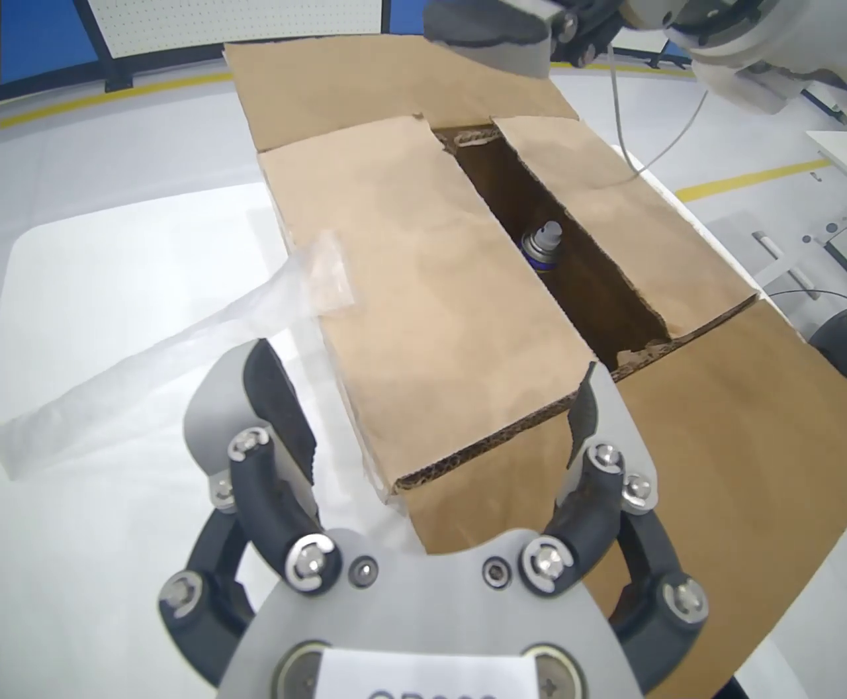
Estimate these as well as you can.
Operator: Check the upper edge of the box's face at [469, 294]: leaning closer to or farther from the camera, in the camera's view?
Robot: Farther from the camera
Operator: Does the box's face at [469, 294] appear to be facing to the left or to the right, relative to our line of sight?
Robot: To the right
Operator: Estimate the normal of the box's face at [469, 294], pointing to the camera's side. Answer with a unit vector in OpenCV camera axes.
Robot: x=0.14, y=-0.43, z=-0.89
